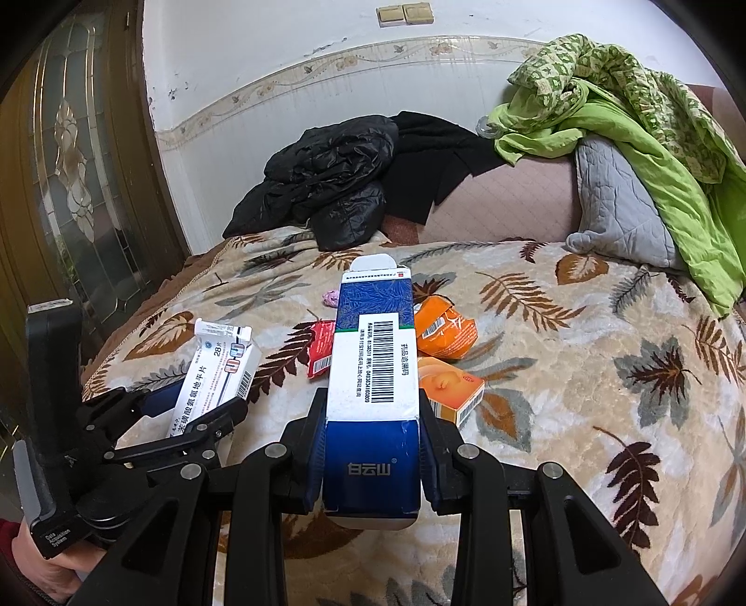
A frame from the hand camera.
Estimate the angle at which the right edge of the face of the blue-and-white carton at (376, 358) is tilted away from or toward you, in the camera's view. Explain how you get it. Normal (right, down, forward): (-0.12, -0.64, -0.76)
Result: 7 deg toward
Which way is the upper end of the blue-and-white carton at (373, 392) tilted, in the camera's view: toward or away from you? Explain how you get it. Ends: upper (377, 254); lower (369, 529)
Axis, lower to upper (right, down, forward): (0.03, -0.79, 0.61)
Result: away
